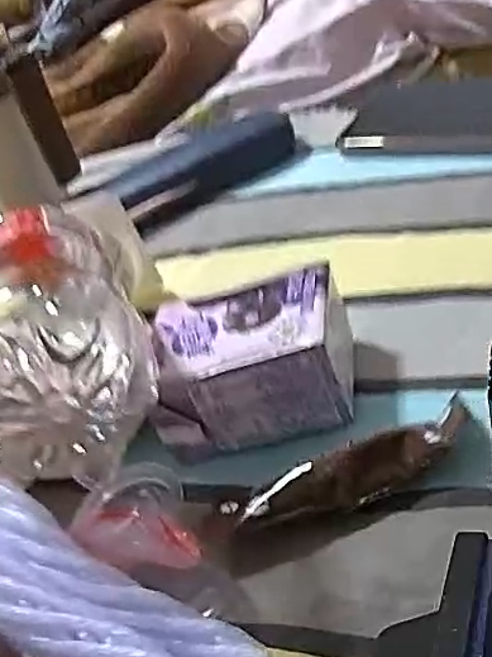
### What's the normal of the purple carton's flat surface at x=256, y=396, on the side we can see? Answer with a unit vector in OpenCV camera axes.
x=-0.13, y=0.49, z=-0.86

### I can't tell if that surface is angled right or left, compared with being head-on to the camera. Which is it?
Left.

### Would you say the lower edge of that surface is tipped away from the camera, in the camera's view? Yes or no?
Yes.

